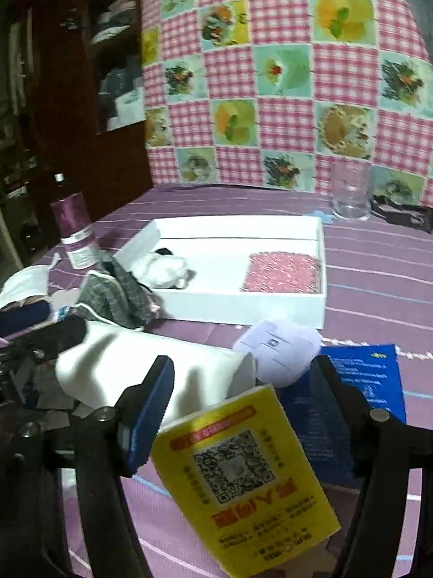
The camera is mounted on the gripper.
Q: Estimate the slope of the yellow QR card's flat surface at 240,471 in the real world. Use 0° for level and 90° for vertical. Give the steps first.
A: Normal (right, down, forward): (0.10, -0.42, -0.90)
Up: (-0.16, -0.81, -0.57)
Result: 33 degrees.
